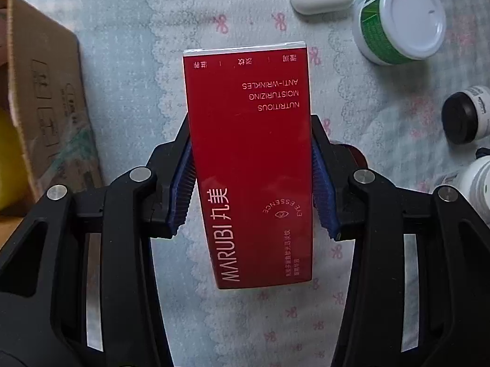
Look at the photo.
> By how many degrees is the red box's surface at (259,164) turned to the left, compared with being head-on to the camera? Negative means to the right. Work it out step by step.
Normal (right, down, forward): x=0.02, y=0.40, z=-0.92
Result: -4
